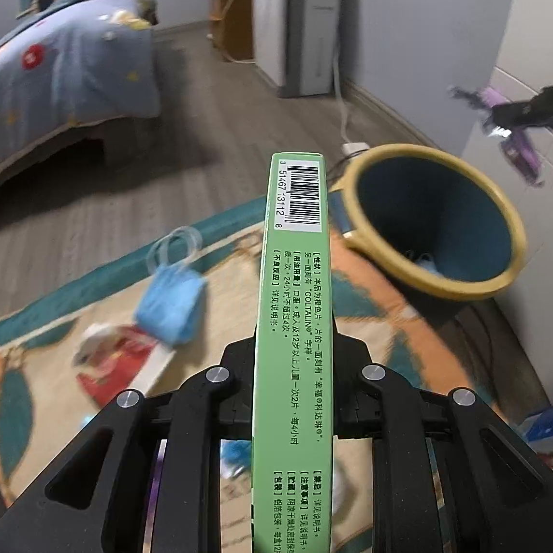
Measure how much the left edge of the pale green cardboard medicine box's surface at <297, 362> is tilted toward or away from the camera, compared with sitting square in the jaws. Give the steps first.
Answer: Normal (right, down, forward): (-0.06, -0.46, -0.88)
Line between the fingertips: (1.00, 0.01, -0.06)
Result: 1 degree away
